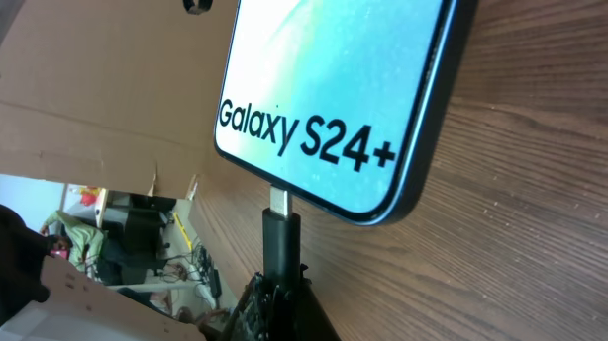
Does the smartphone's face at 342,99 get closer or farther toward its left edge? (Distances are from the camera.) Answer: farther
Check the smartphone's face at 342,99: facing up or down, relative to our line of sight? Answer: up
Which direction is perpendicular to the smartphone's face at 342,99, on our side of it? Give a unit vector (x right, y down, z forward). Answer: (-0.72, -0.11, -0.69)
